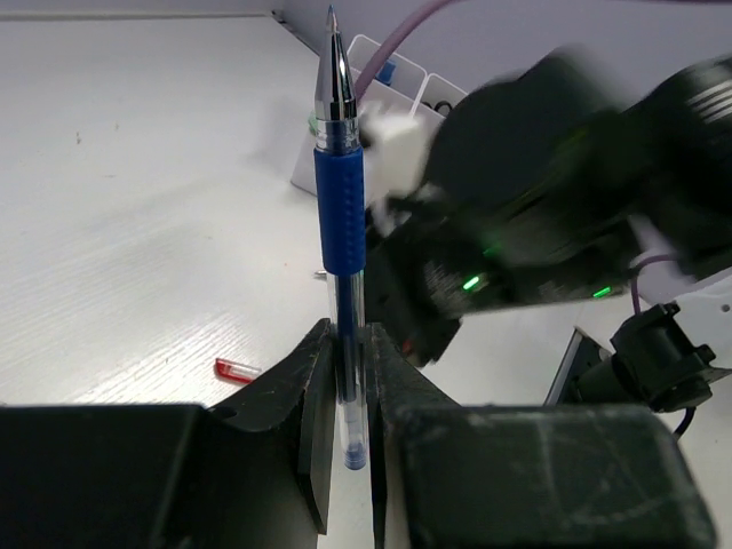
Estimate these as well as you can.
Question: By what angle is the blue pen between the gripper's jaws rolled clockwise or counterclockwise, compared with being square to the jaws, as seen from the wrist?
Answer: 0°

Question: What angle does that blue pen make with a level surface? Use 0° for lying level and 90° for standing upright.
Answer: 62°

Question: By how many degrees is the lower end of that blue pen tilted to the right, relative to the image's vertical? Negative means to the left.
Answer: 3

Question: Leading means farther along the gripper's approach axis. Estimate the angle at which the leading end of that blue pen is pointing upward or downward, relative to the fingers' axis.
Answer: up by 75°

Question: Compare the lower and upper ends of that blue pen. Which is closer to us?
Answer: upper

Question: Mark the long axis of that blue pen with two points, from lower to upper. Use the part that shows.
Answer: (356, 469) and (331, 6)

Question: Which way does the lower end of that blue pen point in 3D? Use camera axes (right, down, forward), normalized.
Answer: x=0.02, y=0.82, z=0.57

